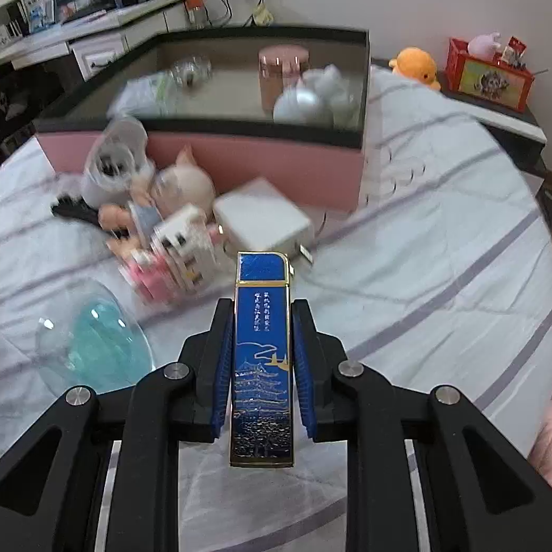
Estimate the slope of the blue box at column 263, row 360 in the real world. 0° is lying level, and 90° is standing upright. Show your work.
Ends: upper column 263, row 252; lower column 263, row 467
Axis, lower to upper (right, down, forward): (-0.03, -0.83, 0.55)
Up: (-0.05, -0.53, -0.84)
Result: 1°.
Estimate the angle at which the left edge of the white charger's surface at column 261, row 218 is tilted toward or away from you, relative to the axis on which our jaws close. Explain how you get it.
Normal (right, down, forward): (-0.04, -0.51, -0.86)
Line between the fingertips: (1.00, 0.00, 0.05)
Result: Away by 5°.
